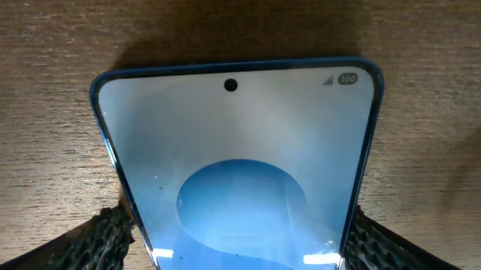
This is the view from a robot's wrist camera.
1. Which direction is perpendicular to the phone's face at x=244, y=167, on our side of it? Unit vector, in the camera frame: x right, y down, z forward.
x=-0.02, y=0.46, z=-0.89
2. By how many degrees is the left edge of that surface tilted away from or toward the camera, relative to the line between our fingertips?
1° away.
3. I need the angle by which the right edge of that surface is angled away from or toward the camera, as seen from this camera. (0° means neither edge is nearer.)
0°.
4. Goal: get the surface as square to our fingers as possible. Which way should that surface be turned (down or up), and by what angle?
Turn it 1° up.
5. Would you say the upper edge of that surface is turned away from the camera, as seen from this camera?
No.
